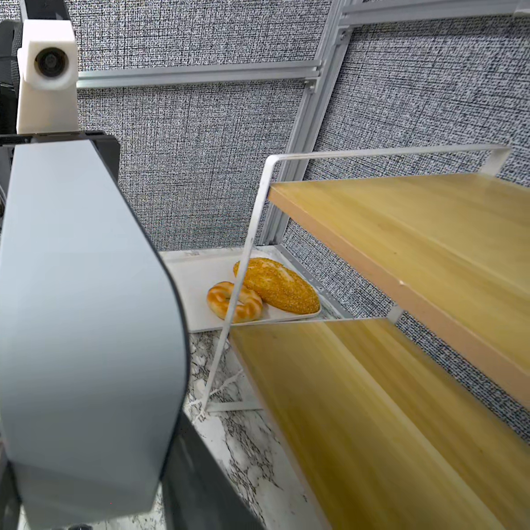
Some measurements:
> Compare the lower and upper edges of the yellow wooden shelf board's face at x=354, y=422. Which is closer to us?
Lower.
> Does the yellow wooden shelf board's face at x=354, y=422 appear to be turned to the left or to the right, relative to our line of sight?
Right.
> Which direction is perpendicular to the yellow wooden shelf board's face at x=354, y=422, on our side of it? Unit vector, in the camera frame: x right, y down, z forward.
(0.23, -0.82, -0.52)
